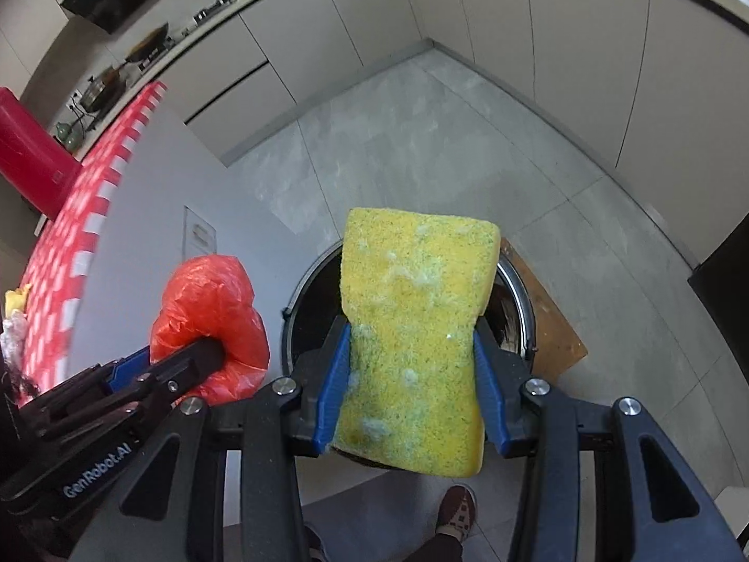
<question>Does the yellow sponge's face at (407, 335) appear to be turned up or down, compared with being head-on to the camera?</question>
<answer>Up</answer>
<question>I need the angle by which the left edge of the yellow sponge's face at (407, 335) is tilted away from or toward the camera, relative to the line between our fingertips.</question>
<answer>Away from the camera by 8 degrees</answer>
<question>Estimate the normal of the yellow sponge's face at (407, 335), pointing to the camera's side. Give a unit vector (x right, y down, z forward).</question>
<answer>x=-0.22, y=-0.32, z=-0.92</answer>
